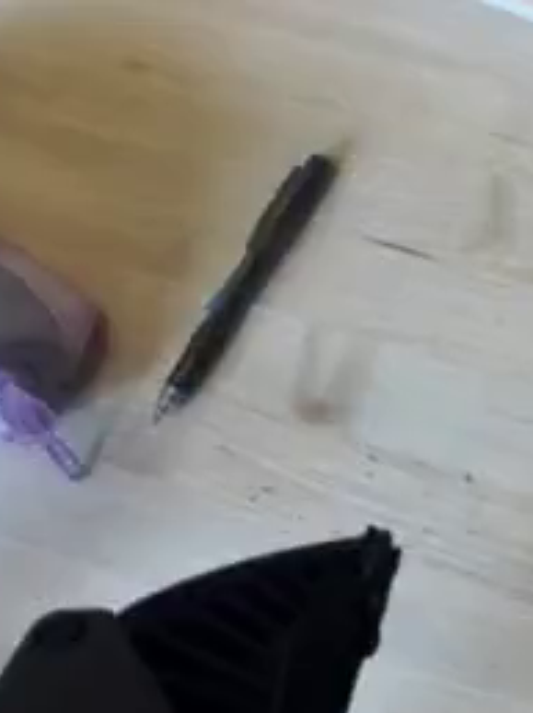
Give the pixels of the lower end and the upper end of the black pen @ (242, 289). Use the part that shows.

(159, 423) and (324, 155)

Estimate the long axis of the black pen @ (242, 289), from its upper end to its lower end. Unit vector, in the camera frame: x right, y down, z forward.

[-0.51, 0.86, -0.05]

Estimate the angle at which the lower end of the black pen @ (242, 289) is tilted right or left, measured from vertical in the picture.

Left by 32°.

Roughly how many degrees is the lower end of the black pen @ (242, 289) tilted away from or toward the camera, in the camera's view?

Toward the camera by 6°.

